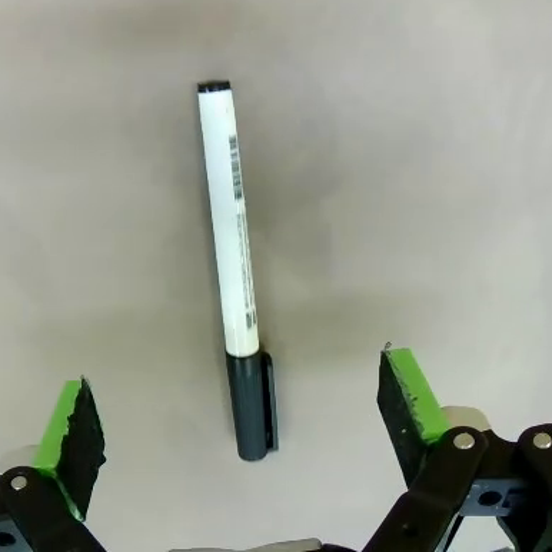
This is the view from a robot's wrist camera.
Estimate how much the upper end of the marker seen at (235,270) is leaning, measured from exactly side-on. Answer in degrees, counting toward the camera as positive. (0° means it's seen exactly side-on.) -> 24
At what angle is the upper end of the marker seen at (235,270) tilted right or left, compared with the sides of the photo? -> left by 8°
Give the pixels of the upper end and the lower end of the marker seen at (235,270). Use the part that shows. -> (208,82) and (260,459)
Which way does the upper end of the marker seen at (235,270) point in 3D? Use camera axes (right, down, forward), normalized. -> x=-0.10, y=-0.92, z=-0.38
